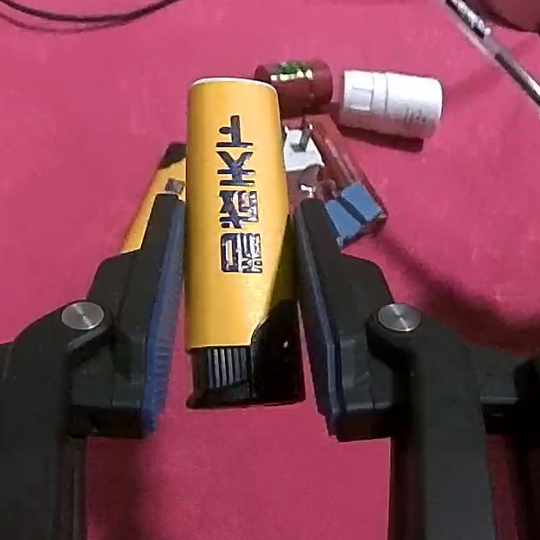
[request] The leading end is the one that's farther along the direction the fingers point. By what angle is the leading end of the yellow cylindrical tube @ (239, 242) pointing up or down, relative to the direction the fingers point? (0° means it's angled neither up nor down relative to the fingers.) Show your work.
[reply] Ends: upper (232, 78); lower (246, 405)
Axis, lower to upper (right, down, forward): x=-0.07, y=-0.96, z=0.26
Fingers: x=-0.07, y=-0.57, z=0.82
Result: 40 deg up
